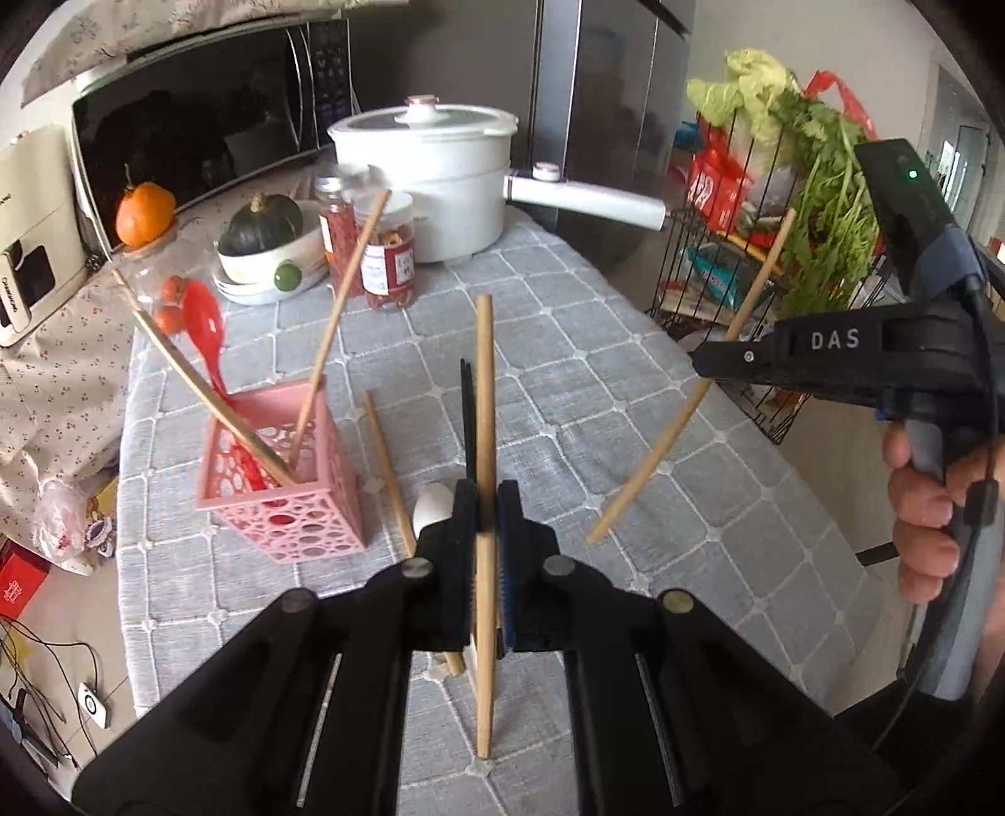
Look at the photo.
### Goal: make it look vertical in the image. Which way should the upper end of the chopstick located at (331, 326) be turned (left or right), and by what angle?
Turn it left by 19 degrees

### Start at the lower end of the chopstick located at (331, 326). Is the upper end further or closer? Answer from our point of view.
Closer

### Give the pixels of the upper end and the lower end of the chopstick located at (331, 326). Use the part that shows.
(386, 189) and (292, 468)

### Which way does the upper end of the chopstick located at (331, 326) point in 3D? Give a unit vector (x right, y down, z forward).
(0.42, -0.87, -0.27)

